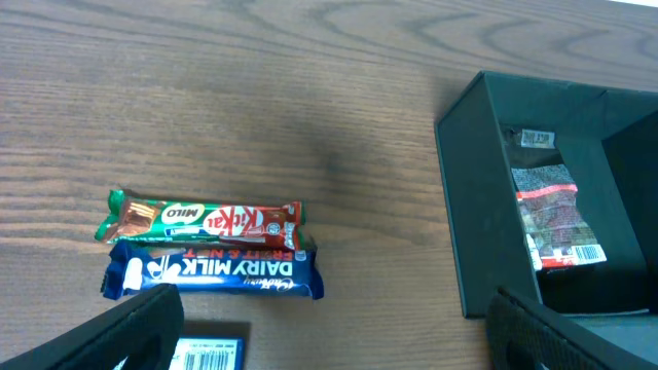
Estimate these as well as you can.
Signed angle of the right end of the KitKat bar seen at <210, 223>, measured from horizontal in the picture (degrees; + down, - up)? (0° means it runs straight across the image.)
4
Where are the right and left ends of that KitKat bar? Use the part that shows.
<304, 229> and <98, 216>
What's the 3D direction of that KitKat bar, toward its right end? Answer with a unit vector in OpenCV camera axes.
[0.98, 0.08, 0.16]
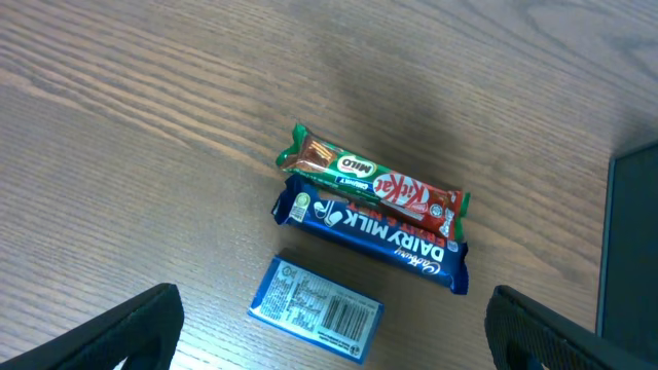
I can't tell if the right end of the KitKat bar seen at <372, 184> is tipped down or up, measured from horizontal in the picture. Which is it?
down
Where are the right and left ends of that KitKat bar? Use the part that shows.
<467, 226> and <283, 144>
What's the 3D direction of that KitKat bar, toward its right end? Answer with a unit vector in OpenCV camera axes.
[0.91, 0.41, -0.01]
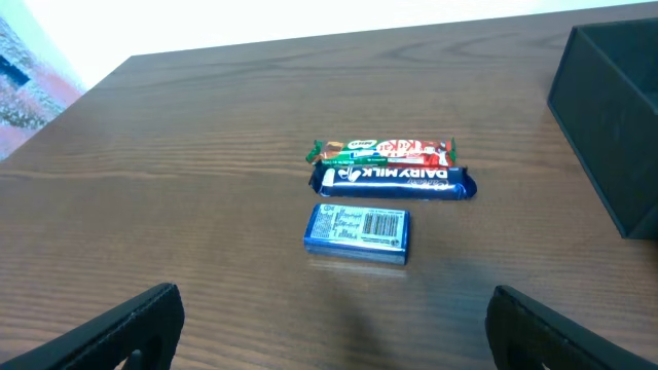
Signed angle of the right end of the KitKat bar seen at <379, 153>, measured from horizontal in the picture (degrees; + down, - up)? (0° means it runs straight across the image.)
1
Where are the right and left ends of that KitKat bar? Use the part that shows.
<455, 155> and <306, 152>
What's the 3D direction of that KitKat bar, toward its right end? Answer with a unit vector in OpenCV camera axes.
[0.96, 0.05, -0.27]
